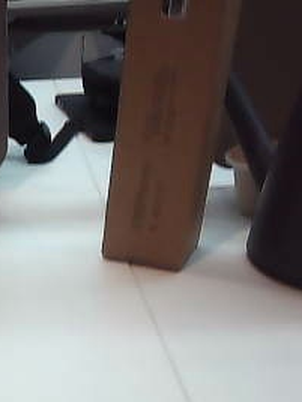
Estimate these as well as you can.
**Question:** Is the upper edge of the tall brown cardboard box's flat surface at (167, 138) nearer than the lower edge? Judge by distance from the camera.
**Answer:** yes

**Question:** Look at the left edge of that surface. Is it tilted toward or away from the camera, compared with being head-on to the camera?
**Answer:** away from the camera

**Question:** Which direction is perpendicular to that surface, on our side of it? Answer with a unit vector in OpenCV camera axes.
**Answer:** (-0.27, 0.29, -0.92)

